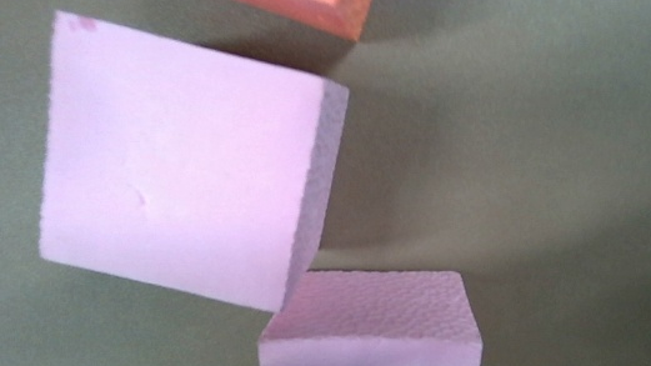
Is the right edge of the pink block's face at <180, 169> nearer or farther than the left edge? Nearer.
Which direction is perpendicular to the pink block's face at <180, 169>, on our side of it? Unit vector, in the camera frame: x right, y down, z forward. [-0.15, 0.13, -0.98]
